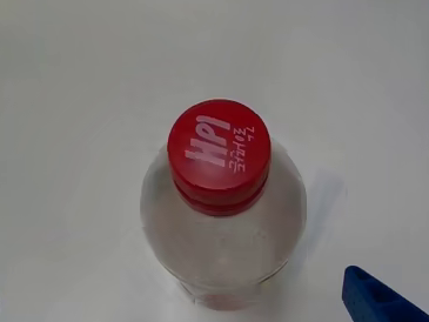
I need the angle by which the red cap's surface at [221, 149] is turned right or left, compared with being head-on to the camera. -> left by 2°
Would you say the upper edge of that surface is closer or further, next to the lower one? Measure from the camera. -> further
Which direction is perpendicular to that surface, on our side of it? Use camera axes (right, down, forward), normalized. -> (-0.05, -0.35, -0.93)
